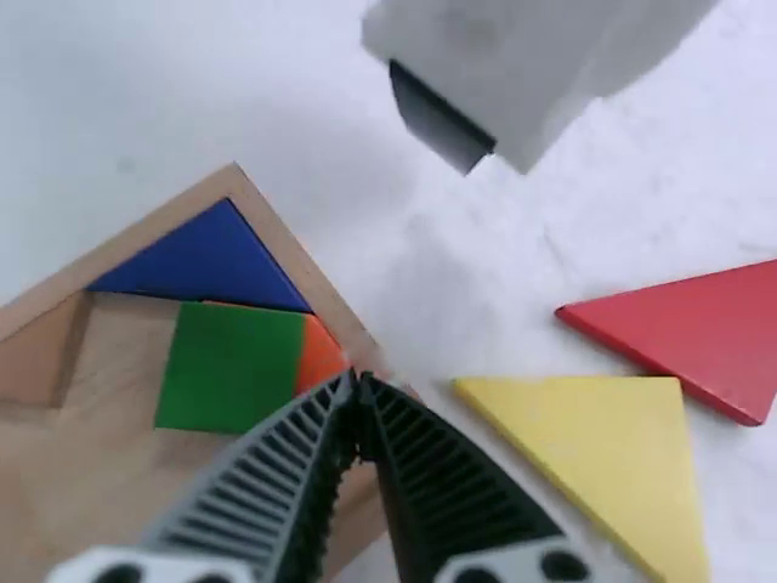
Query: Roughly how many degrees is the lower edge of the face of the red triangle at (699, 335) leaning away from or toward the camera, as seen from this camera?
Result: toward by 17 deg
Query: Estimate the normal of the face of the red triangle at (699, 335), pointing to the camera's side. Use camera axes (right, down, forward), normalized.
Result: x=0.02, y=-0.31, z=-0.95
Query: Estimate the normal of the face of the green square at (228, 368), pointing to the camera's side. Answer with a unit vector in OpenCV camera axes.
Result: x=0.06, y=-0.33, z=-0.94
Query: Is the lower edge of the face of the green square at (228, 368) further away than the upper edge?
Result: nope
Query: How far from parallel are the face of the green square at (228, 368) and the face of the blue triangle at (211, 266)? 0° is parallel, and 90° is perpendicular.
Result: 2 deg
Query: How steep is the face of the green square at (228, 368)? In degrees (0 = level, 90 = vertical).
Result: 1 deg
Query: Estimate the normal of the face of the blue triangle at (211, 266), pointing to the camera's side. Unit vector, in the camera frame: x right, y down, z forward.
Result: x=0.03, y=-0.31, z=-0.95
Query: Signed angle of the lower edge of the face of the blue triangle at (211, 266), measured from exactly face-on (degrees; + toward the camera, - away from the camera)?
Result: 22
